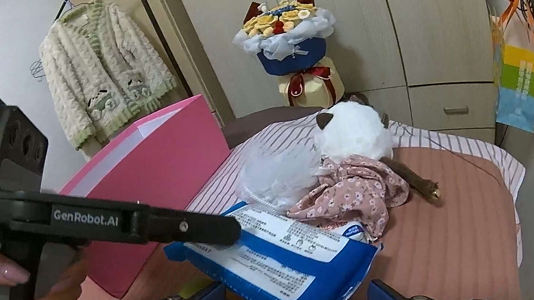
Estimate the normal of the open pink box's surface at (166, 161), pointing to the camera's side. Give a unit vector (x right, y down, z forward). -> (0.84, -0.10, -0.53)
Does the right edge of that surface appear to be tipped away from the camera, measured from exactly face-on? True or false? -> true
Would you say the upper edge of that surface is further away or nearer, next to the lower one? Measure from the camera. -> further away
